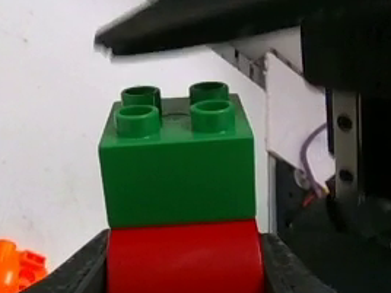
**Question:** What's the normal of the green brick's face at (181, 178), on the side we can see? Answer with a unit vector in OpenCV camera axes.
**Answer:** (-0.03, 0.39, -0.92)

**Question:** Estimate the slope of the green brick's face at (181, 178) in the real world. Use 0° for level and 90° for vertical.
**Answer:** 70 degrees

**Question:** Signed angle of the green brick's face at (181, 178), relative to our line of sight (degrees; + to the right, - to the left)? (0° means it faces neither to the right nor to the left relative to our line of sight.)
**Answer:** -3

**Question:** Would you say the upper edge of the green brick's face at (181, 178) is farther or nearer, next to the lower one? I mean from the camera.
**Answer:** nearer

